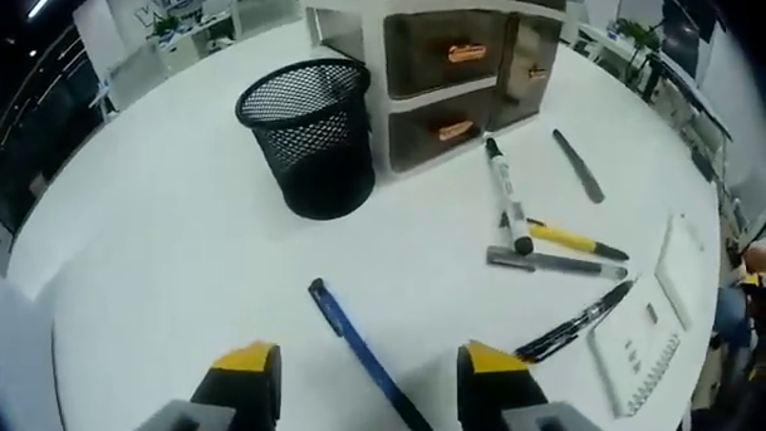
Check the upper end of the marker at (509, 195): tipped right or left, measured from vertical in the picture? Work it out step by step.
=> Ends: upper (488, 137); lower (526, 254)
Result: Left
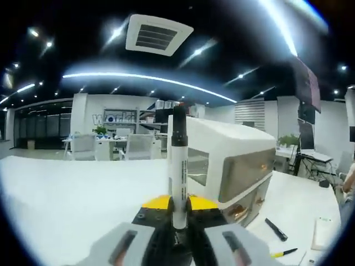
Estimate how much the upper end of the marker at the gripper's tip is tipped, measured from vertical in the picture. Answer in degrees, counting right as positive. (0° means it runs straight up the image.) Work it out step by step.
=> Ends: upper (180, 106); lower (179, 230)
Result: 1
